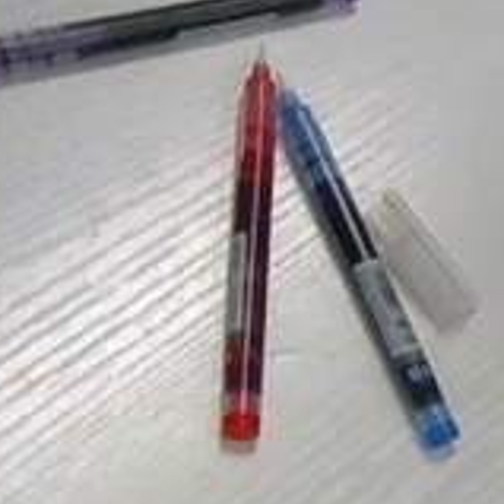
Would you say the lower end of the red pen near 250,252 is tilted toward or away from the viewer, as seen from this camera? toward
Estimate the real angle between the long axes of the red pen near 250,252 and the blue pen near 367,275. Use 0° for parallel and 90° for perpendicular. 25°
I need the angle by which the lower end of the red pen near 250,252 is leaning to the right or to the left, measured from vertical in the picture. left by 4°
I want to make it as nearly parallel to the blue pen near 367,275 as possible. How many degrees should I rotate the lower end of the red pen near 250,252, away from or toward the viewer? turn it away from the viewer by 4°
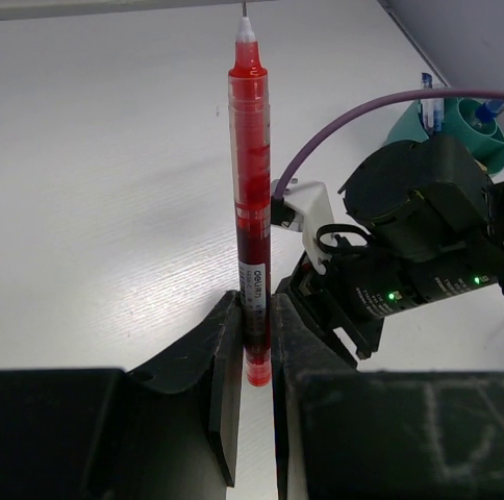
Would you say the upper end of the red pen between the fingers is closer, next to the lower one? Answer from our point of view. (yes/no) yes
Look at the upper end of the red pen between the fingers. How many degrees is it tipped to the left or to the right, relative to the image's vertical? left by 2°
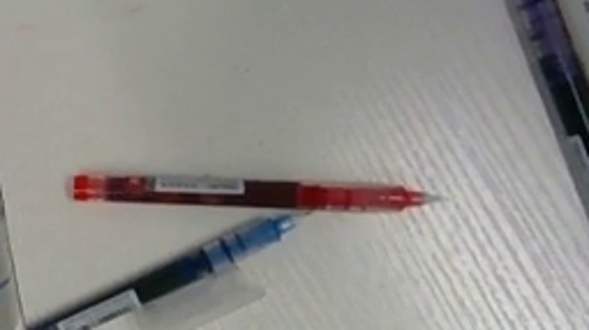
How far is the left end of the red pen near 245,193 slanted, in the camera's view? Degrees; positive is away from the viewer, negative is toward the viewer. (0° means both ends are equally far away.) -6
